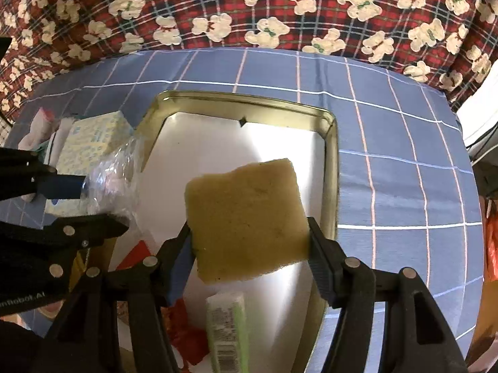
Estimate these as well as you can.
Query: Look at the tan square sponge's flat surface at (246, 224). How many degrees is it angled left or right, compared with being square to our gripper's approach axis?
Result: left by 1°
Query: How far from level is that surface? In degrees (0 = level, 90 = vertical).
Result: 8°
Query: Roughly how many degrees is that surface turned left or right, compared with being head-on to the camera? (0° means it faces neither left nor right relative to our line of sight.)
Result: left by 1°
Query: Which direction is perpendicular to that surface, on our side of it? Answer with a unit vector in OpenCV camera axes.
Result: x=-0.01, y=-0.23, z=-0.97
